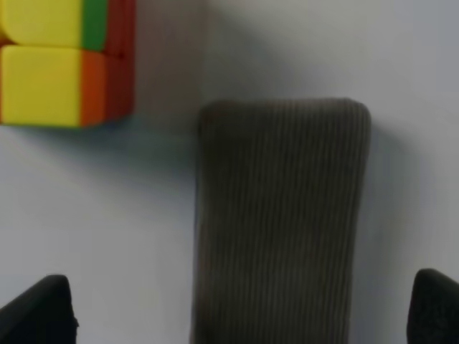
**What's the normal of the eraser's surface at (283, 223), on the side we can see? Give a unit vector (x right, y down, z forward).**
(0.01, 0.22, -0.98)

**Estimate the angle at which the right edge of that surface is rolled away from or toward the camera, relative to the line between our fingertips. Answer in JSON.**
{"direction": "toward", "degrees": 1}

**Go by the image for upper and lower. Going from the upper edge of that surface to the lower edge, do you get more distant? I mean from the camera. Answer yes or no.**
yes

